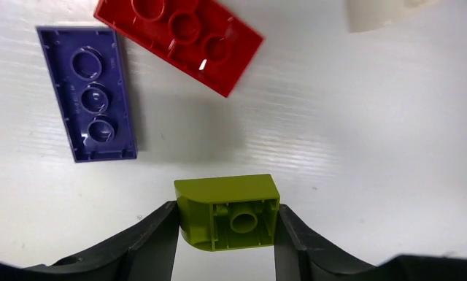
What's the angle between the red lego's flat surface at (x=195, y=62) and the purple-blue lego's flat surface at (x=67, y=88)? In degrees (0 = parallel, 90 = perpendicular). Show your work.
Normal (right, down, forward): [0.15, 0.37, -0.92]
Other normal: [0.25, 0.40, -0.88]
Result: 6°.
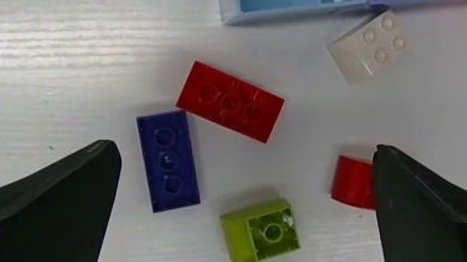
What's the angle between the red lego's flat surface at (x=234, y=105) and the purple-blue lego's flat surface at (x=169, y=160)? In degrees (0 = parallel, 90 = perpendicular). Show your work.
Normal (right, down, forward): [0.14, 0.15, -0.98]
Other normal: [0.20, 0.14, -0.97]
Result: 4°.
